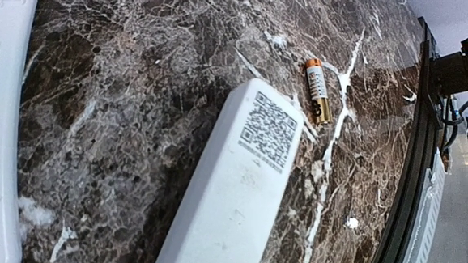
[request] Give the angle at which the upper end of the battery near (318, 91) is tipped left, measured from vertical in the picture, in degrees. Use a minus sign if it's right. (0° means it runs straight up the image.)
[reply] 9
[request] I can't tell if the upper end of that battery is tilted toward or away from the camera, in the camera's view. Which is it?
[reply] Away.
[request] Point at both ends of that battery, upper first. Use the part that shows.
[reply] (312, 59) and (323, 123)
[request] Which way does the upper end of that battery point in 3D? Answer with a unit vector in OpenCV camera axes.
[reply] [-0.08, -0.98, 0.19]
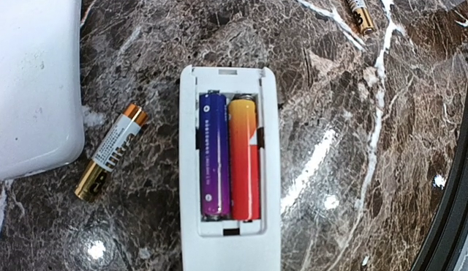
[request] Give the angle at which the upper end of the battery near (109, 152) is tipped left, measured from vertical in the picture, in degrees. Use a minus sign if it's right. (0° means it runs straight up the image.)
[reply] -32
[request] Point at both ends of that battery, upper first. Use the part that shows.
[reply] (139, 107) and (82, 199)
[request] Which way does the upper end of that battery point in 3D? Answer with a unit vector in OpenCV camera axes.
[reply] [0.52, -0.82, 0.24]
